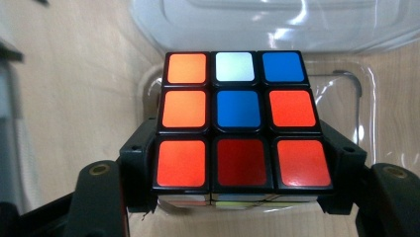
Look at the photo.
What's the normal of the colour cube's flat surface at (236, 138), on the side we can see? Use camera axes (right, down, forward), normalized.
(-0.01, -0.44, -0.90)
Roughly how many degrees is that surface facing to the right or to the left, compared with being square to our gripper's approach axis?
Left by 2 deg.
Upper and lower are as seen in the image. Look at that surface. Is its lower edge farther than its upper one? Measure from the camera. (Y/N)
N
